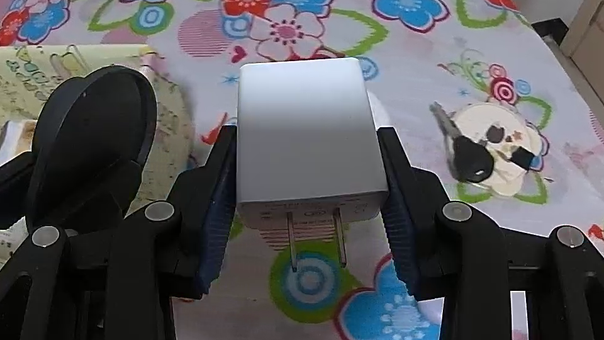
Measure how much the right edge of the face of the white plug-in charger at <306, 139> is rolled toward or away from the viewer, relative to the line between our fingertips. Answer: Toward the viewer by 2°.
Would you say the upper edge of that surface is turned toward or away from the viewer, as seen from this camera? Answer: Away from the viewer.
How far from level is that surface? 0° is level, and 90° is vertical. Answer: 2°.
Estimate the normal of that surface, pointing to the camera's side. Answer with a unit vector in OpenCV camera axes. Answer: [-0.05, -0.40, -0.91]
